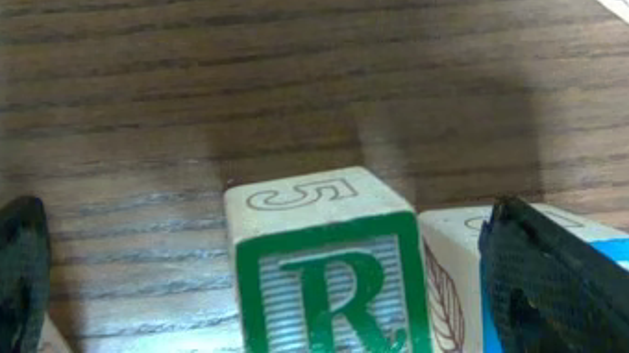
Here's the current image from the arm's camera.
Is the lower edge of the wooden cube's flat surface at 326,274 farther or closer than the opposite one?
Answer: Farther.
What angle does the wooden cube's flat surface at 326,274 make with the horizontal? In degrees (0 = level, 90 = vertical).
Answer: 3°.
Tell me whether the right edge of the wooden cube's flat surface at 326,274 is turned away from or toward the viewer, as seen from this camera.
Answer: Away from the viewer.
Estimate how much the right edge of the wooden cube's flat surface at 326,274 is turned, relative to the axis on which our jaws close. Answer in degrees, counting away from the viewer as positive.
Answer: 5
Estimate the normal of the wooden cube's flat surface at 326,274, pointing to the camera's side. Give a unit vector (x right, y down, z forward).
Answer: x=0.18, y=0.18, z=-0.97
